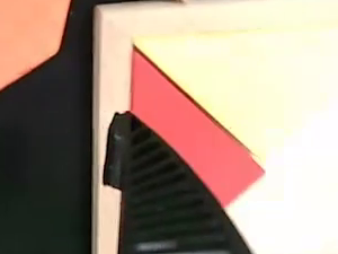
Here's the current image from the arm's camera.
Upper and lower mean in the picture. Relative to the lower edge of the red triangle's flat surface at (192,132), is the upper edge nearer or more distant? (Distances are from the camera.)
Nearer.
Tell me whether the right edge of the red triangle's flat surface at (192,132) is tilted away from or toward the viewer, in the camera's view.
Away from the viewer.
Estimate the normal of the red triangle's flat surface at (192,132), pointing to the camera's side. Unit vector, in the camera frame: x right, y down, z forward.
x=0.32, y=0.44, z=-0.84
